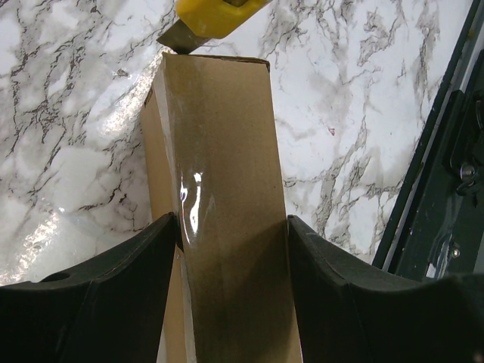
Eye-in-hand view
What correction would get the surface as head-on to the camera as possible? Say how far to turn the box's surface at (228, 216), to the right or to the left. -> Turn it to the left by 24 degrees
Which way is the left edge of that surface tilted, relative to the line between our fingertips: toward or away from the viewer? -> Toward the viewer
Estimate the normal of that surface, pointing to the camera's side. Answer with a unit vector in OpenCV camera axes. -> [0.45, -0.09, -0.89]
